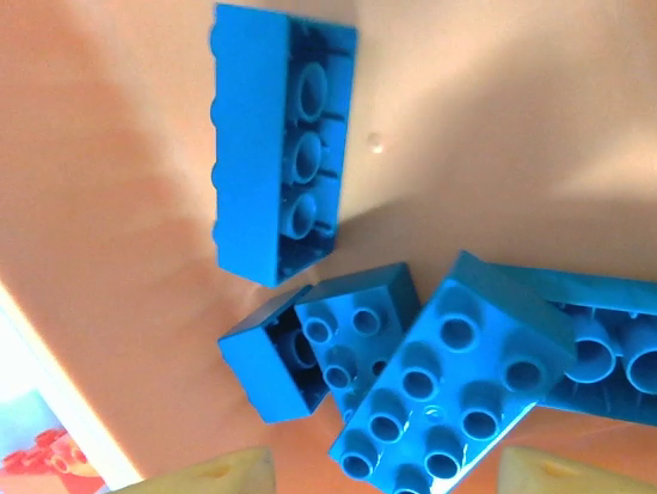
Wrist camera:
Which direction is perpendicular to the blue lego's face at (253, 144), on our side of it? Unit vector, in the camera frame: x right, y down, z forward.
[-0.40, 0.28, -0.87]

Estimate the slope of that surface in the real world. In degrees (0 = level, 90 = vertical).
1 deg

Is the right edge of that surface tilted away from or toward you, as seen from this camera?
toward

